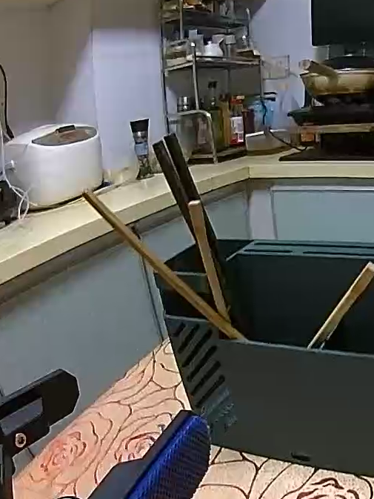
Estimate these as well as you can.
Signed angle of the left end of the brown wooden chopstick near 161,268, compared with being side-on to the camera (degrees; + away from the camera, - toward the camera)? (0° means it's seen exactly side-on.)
-7
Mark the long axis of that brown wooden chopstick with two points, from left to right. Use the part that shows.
85,191 and 241,342
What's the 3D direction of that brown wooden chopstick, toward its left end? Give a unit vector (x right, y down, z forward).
[-0.72, -0.68, -0.13]
